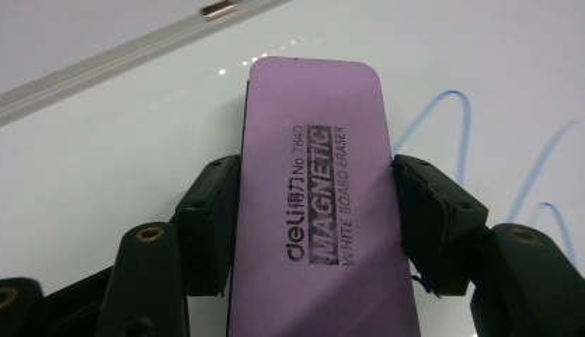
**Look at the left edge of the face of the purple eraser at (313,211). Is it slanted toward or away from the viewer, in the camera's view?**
Toward the viewer

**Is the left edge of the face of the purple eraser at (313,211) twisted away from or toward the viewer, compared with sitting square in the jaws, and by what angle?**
4 degrees toward the viewer

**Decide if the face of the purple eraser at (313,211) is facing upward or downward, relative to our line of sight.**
Upward

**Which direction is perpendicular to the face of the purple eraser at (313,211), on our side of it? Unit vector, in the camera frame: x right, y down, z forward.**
(0.09, -0.42, -0.90)

